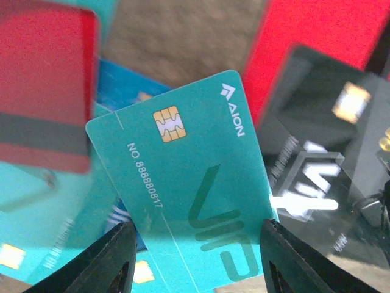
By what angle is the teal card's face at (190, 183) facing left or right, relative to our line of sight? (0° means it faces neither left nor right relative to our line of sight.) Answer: left by 1 deg
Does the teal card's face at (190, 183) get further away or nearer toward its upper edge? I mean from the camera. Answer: nearer
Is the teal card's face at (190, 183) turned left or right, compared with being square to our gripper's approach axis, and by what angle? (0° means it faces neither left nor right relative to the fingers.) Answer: right by 1 deg
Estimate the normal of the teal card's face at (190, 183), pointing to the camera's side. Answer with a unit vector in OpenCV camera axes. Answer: [0.01, 0.31, -0.95]
